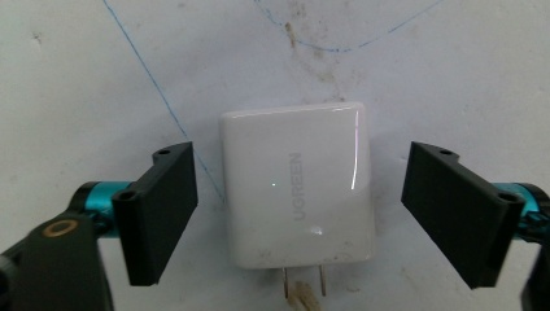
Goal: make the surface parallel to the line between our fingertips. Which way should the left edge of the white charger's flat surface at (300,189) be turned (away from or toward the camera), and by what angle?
Turn it toward the camera by 3 deg
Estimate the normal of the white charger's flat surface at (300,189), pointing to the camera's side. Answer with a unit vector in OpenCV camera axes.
(-0.05, -0.01, -1.00)
